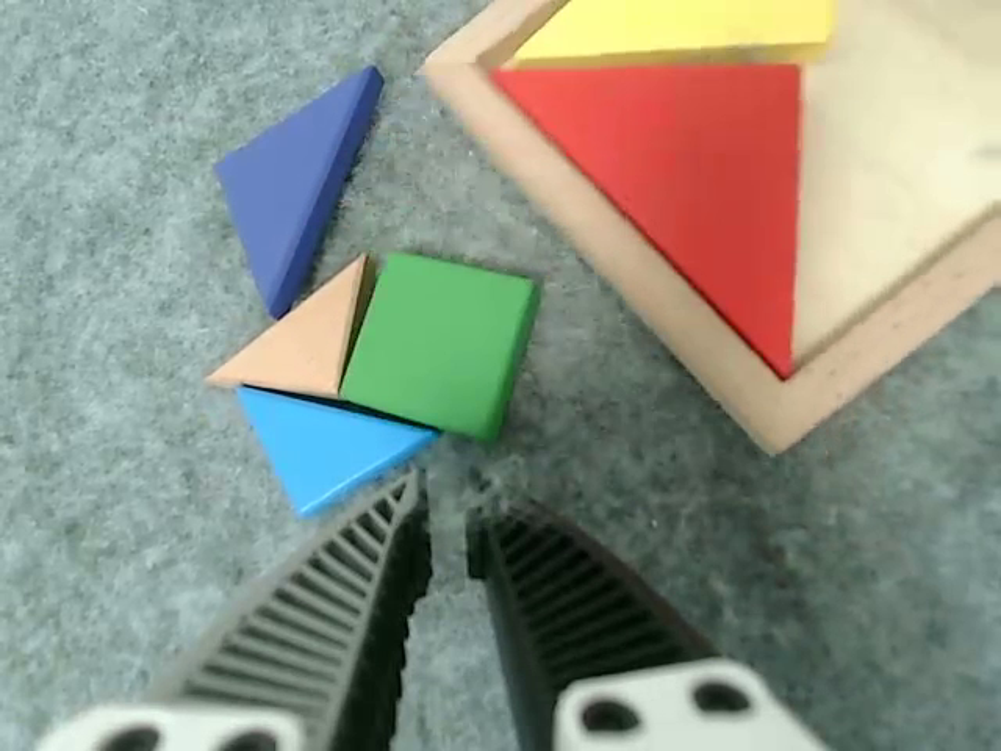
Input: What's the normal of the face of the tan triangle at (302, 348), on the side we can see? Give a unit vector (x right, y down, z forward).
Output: x=-0.30, y=-0.35, z=-0.89
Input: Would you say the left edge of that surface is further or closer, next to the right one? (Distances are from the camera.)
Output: Further
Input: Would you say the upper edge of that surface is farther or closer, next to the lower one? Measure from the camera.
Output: Farther
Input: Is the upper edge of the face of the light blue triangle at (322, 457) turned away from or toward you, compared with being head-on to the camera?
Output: Away
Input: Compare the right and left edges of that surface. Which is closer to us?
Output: Right
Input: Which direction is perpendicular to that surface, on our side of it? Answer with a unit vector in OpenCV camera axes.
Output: x=-0.23, y=-0.29, z=-0.93
